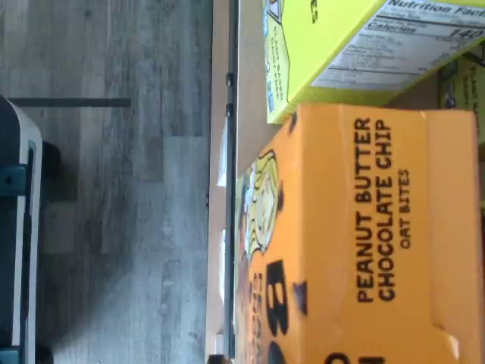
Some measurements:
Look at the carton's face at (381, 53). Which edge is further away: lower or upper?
The lower edge.

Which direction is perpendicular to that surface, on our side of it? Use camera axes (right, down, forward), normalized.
[-0.02, 0.99, -0.13]

